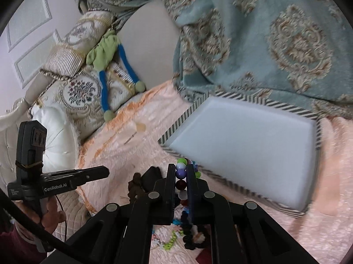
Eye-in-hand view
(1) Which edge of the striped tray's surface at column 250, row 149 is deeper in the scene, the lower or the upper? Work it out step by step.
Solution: Normal (right, down, forward): x=-0.37, y=-0.68, z=-0.63
Result: upper
